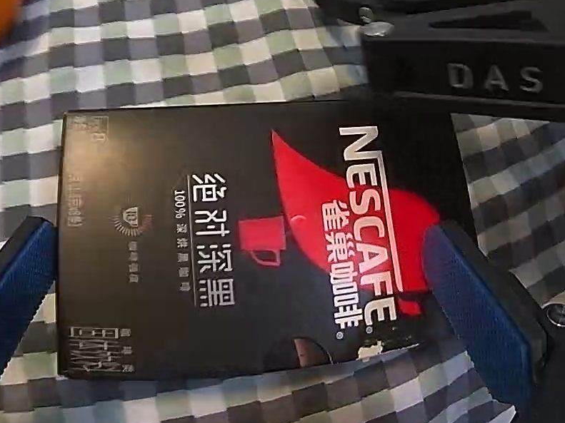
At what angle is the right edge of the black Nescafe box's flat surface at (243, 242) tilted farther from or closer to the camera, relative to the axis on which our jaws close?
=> 3° farther
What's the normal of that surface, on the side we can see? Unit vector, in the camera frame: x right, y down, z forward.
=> (0.16, -0.20, -0.97)
